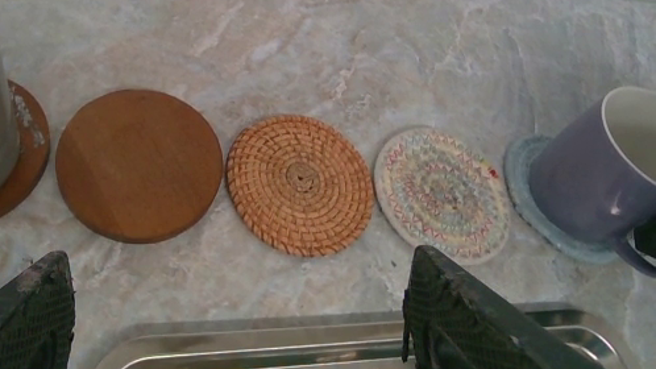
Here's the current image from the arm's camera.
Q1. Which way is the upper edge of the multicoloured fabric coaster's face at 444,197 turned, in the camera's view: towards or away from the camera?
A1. Away from the camera

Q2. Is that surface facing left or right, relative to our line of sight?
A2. Right

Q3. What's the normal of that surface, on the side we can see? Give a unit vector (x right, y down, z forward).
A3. [0.34, -0.42, -0.84]

